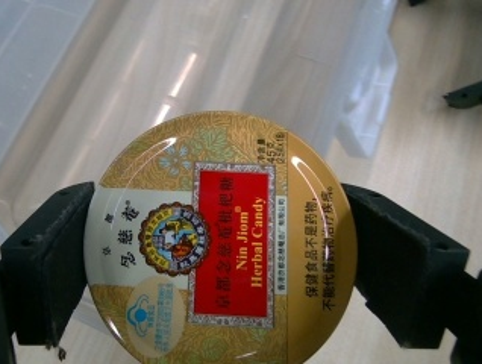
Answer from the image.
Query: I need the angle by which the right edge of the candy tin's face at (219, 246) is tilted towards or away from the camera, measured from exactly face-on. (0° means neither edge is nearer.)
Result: 4 degrees away
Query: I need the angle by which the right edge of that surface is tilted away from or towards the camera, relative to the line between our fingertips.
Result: 2 degrees towards
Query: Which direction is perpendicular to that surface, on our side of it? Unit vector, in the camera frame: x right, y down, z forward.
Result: (0.13, -0.11, -0.99)
